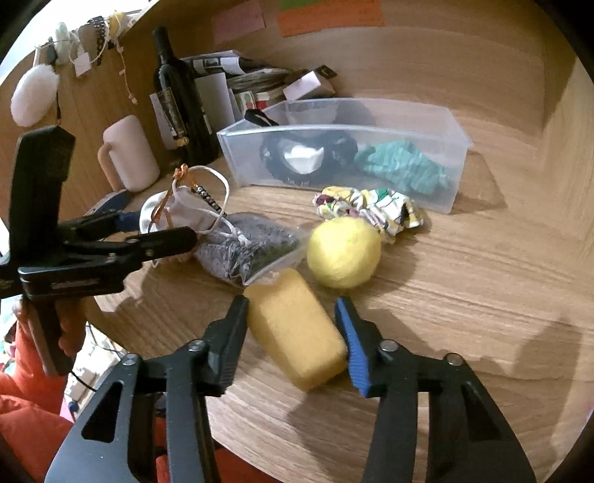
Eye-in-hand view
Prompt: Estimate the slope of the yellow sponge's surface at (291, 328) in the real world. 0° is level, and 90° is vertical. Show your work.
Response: Normal (right, down, forward): (-0.16, -0.67, -0.72)
Up: (-0.16, -0.73, -0.66)
Result: 5 deg.

